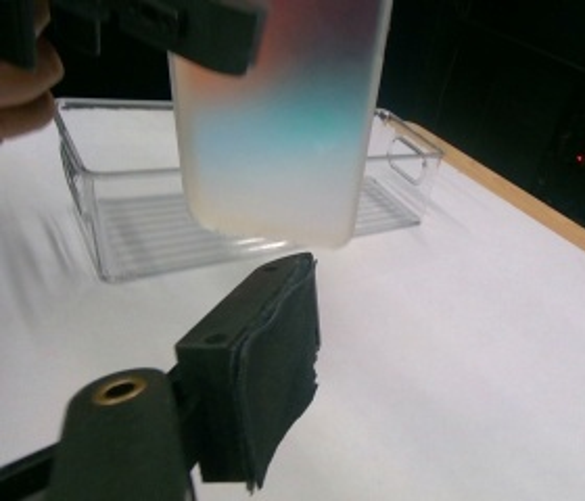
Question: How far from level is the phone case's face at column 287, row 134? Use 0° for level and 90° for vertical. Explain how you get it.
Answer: Normal (right, down, forward): (-0.22, 0.59, -0.78)
Up: (0.09, -0.80, -0.60)
Result: 88 deg

